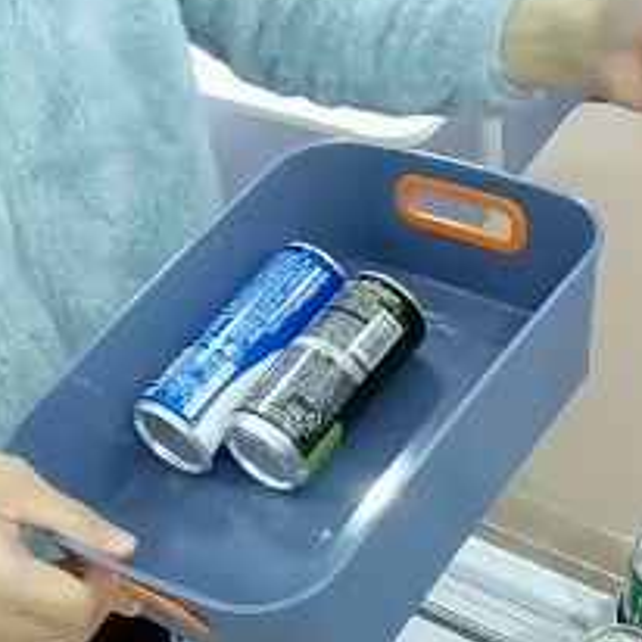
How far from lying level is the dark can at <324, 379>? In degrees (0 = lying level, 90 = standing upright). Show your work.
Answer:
Ends: upper <404, 289>; lower <247, 471>
Axis, lower to upper (right, down, forward): (0.58, -0.65, 0.50)
Up: (-0.14, -0.68, -0.72)
Result: 0 deg
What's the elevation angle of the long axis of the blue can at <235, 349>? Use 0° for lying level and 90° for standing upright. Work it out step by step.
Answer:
Ends: lower <150, 450>; upper <322, 251>
Axis, upper to lower (right, down, forward): (-0.56, 0.67, -0.50)
Up: (-0.14, -0.68, -0.72)
Result: 1 deg
